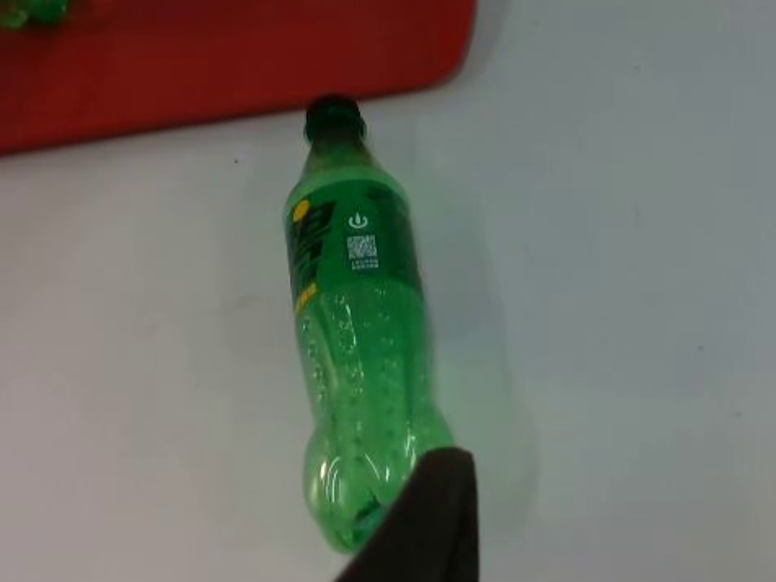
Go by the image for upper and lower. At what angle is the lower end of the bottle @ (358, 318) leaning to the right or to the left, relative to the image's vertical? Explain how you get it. Ends: lower (377, 548); upper (339, 96)
Result: 5 degrees to the right
